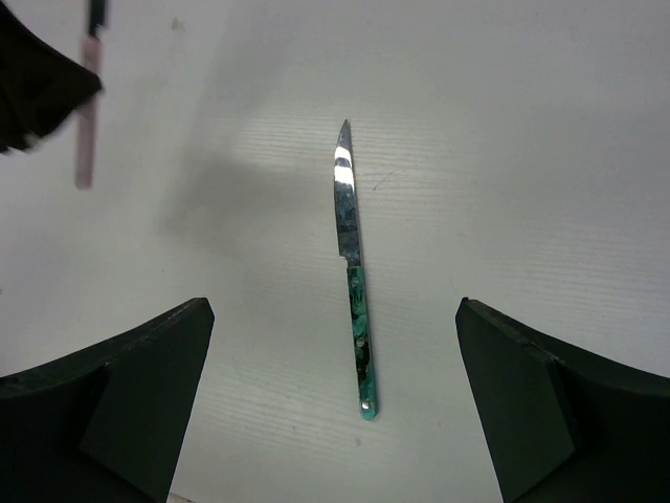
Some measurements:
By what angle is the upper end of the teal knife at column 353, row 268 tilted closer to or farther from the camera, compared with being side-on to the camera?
8 degrees farther.

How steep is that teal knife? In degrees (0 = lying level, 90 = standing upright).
2 degrees.

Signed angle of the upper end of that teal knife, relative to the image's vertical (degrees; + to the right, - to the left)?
-6

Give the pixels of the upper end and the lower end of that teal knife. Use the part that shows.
column 337, row 121 and column 370, row 419

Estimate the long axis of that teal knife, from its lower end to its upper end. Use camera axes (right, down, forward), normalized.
(-0.10, -0.98, 0.16)

